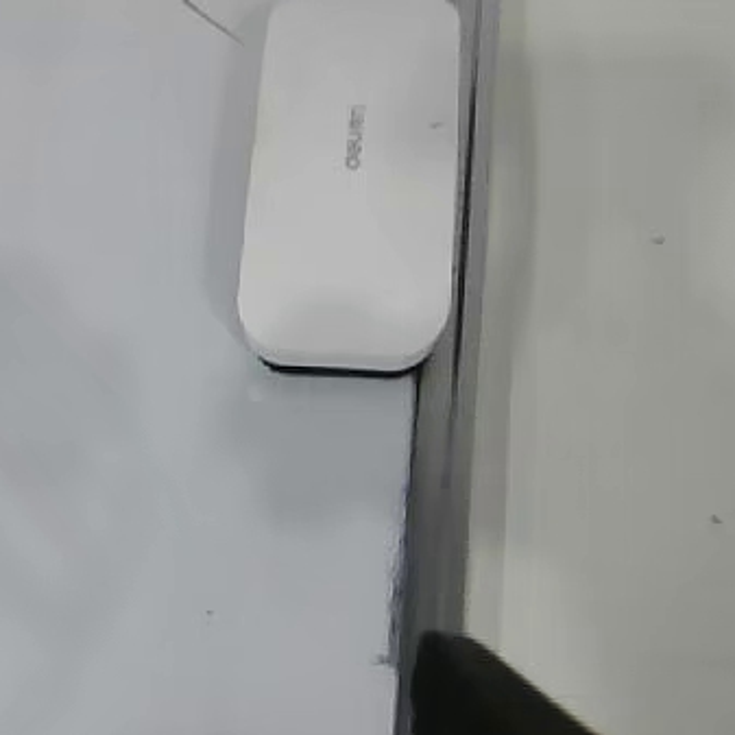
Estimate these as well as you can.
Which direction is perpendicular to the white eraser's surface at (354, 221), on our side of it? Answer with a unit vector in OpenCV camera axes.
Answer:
(0.03, -0.40, -0.91)
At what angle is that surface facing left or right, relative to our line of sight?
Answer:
1° right
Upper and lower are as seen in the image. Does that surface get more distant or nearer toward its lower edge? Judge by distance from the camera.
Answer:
nearer
